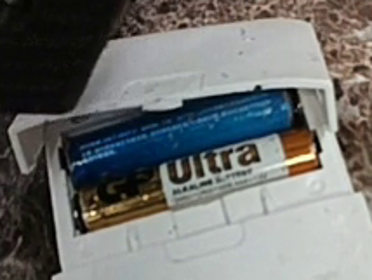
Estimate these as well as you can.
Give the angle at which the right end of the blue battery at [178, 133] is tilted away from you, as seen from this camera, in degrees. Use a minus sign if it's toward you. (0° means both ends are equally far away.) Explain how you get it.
Ends: right [293, 105]; left [65, 165]
Axis, left to right (right, down, forward): [0.96, -0.25, -0.12]
Result: -8
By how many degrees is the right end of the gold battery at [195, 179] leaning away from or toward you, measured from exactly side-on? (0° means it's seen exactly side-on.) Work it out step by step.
Ends: right [317, 145]; left [74, 216]
Axis, left to right (right, down, forward): [0.96, -0.28, -0.07]
Result: 4° toward me
